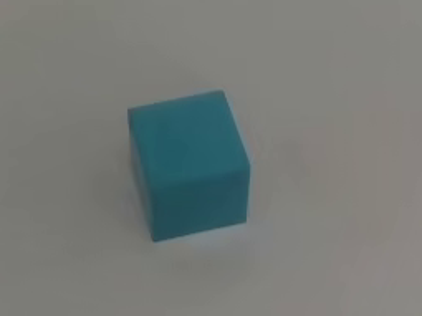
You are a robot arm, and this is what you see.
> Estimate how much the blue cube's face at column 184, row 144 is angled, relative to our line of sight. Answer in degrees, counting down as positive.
-37
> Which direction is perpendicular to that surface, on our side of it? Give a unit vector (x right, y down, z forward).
(0.02, -0.59, -0.81)
